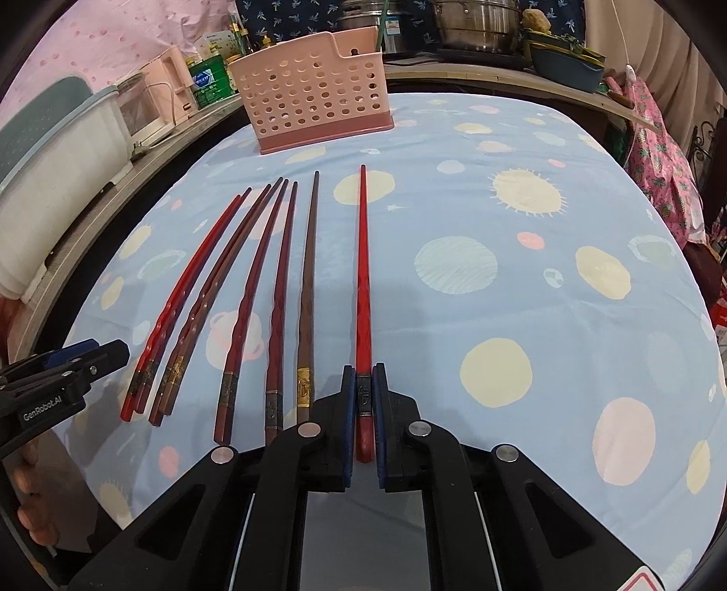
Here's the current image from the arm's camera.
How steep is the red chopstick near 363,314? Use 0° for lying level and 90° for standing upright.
3 degrees
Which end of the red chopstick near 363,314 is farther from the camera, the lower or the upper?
upper
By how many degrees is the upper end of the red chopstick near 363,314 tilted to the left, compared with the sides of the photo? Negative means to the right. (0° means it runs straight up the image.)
0
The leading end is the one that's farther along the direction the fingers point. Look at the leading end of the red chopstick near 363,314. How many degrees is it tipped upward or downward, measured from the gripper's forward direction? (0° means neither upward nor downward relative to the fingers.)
37 degrees up
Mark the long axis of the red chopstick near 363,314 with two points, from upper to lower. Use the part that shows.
362,165 and 364,463
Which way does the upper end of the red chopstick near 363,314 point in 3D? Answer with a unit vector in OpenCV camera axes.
(0.00, -0.76, 0.64)
